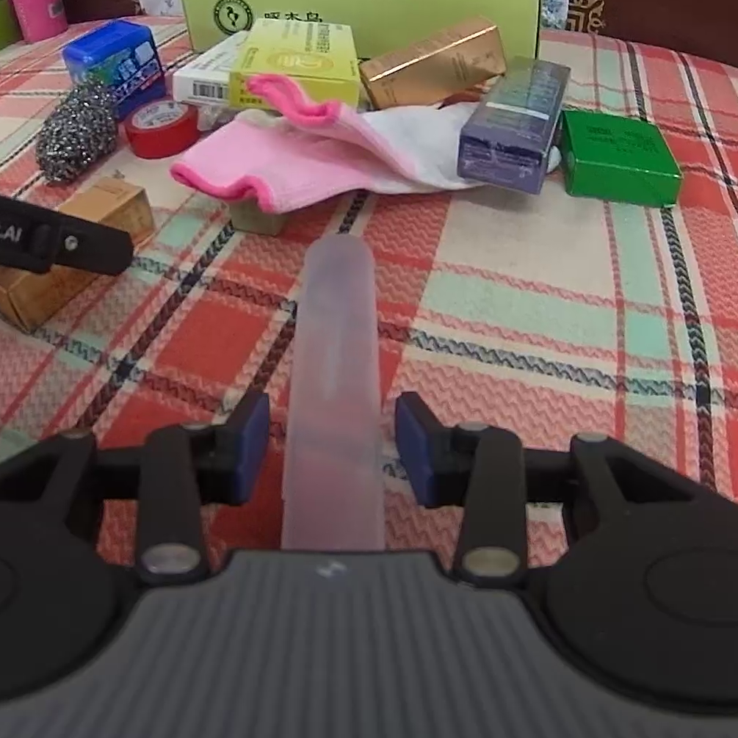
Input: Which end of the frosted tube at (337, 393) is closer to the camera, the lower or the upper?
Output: the lower end
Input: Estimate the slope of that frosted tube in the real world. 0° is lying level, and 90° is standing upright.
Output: 4°
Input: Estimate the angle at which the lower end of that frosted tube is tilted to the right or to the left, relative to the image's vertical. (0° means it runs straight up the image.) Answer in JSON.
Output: {"direction": "left", "degrees": 2}
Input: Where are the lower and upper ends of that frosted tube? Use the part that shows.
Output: (331, 552) and (343, 233)
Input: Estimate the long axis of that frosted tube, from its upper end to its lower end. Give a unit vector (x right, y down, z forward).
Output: [0.01, 0.76, -0.65]
